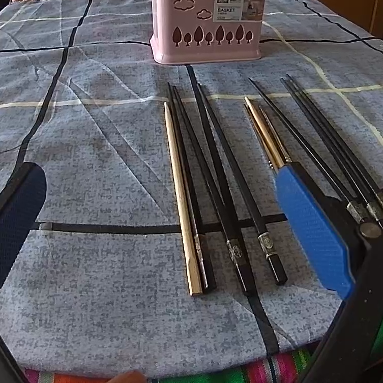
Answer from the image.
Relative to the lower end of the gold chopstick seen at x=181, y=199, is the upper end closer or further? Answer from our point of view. Further
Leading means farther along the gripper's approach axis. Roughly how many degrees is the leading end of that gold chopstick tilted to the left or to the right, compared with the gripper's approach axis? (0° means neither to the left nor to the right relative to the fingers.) Left by 4°
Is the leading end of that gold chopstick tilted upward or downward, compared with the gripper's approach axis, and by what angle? Up by 13°
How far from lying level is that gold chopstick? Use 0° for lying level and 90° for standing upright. 1°
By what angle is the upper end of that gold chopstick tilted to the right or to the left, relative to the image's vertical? Left by 9°
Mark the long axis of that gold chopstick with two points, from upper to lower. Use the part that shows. x=166, y=102 and x=196, y=295
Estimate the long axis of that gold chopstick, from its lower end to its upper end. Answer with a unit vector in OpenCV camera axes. x=-0.15, y=-0.75, z=0.64
